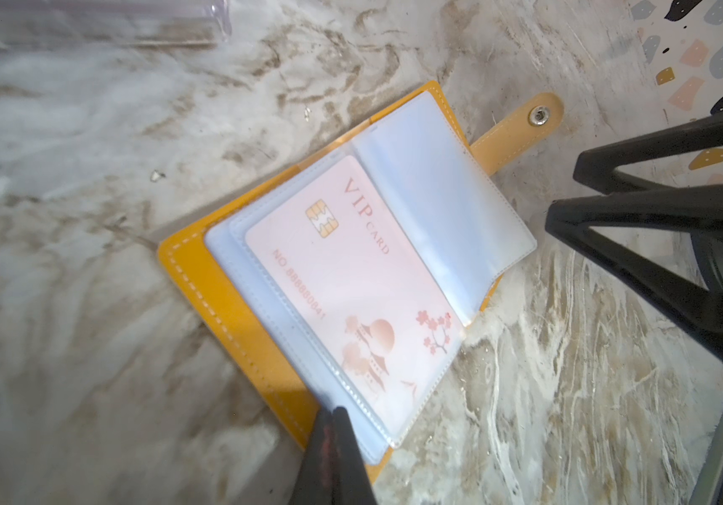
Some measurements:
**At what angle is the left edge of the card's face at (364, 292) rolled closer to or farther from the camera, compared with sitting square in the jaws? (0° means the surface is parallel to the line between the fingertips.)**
27 degrees closer to the camera

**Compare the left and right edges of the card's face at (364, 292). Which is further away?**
the right edge

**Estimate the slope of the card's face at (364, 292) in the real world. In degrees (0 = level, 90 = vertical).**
1 degree

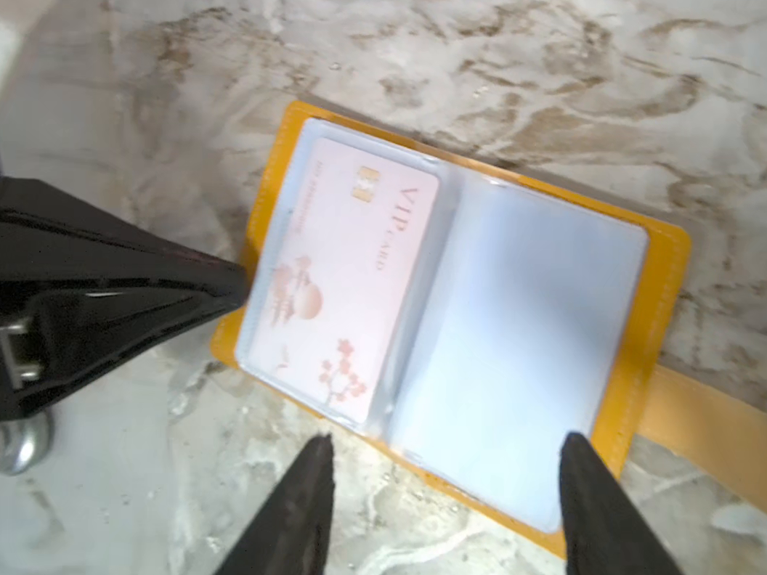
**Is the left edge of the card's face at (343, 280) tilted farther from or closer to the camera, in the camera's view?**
farther from the camera

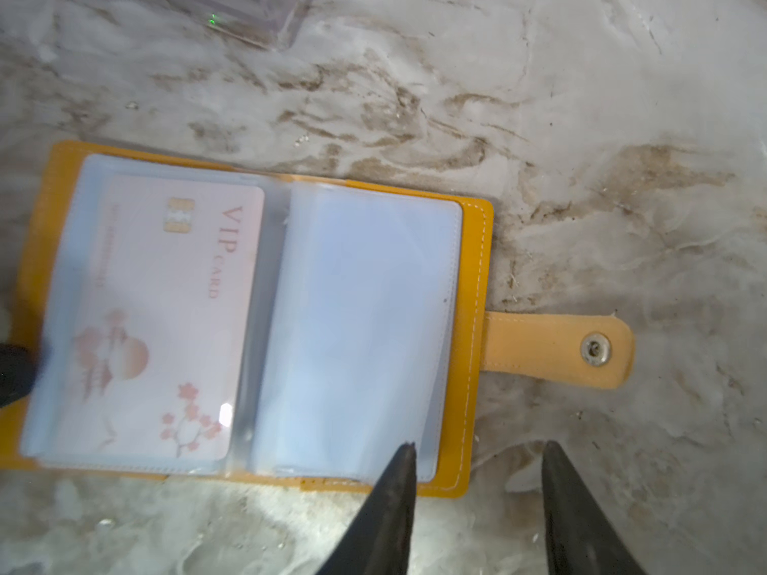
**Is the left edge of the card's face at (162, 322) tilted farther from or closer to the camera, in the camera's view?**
farther from the camera

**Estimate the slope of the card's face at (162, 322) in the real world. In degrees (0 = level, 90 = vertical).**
1 degree

